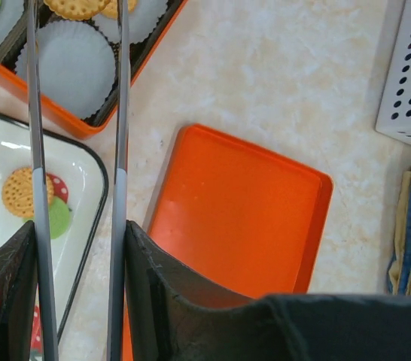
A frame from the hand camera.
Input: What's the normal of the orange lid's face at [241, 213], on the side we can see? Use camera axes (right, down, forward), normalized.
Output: (0.51, 0.00, -0.86)
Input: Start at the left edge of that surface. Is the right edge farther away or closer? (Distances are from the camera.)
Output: farther away
